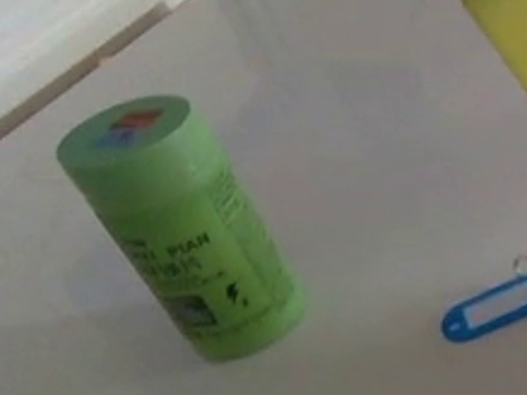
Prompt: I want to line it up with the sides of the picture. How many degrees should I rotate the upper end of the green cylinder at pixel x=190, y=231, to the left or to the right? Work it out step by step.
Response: Ends: upper x=109, y=108; lower x=265, y=346
Result: Turn it 33 degrees to the right.

